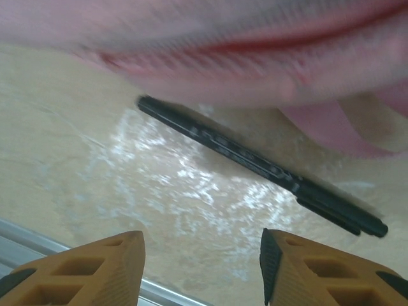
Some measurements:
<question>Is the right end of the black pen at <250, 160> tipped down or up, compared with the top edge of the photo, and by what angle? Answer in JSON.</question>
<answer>{"direction": "down", "degrees": 29}</answer>
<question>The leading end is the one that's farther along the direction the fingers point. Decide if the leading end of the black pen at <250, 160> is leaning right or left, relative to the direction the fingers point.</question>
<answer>Left</answer>
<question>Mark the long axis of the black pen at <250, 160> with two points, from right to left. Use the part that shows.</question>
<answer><385, 236> and <138, 97></answer>
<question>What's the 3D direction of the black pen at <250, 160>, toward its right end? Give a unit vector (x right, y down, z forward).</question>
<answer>(0.87, 0.49, -0.07)</answer>
